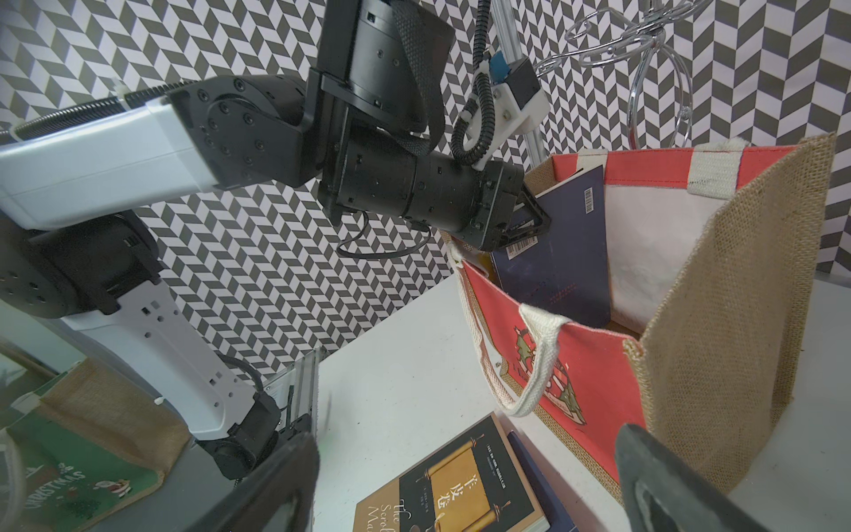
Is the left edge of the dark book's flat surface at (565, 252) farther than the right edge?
no
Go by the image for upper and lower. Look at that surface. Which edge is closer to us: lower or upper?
the upper edge
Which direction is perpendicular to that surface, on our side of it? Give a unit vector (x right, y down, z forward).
[0.32, 0.31, -0.89]
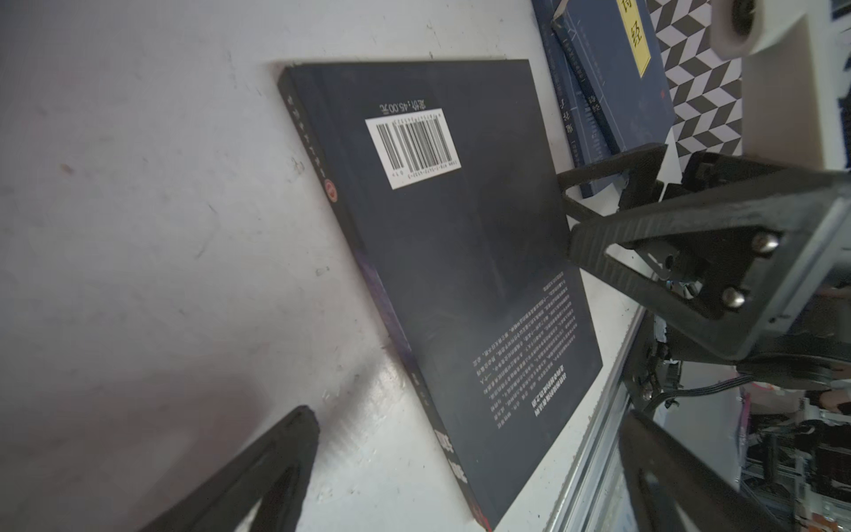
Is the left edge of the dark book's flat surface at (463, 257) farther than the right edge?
no
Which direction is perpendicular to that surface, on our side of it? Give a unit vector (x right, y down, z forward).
[0.56, -0.08, -0.83]
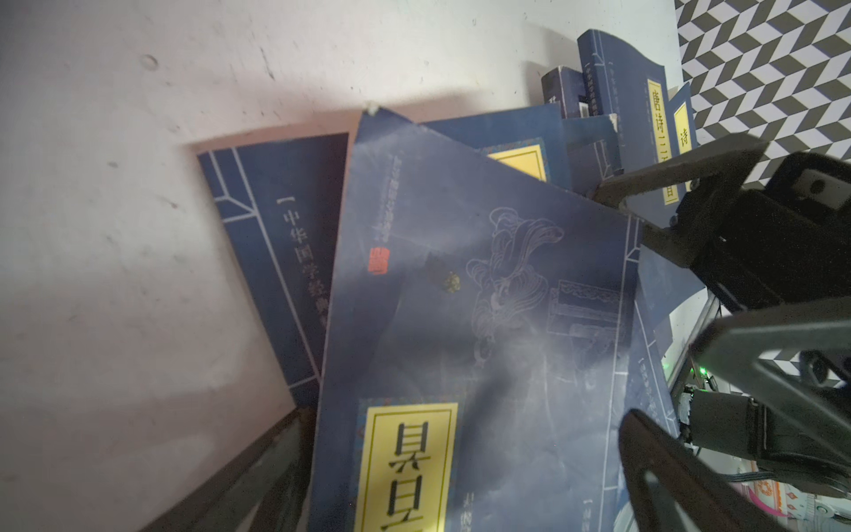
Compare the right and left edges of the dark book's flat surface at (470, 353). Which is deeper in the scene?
the right edge
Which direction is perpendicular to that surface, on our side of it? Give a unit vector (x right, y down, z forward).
[0.39, -0.02, -0.92]
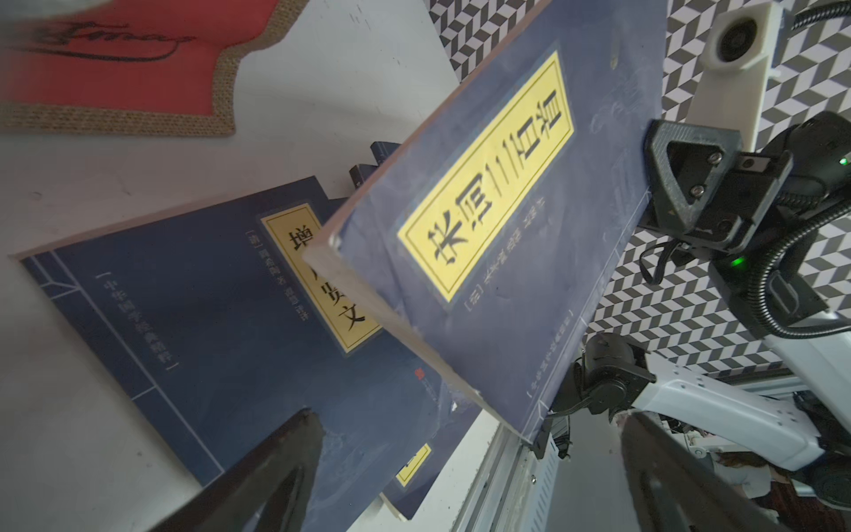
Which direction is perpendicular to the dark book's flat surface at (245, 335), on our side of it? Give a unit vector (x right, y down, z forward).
[0.61, -0.30, -0.73]
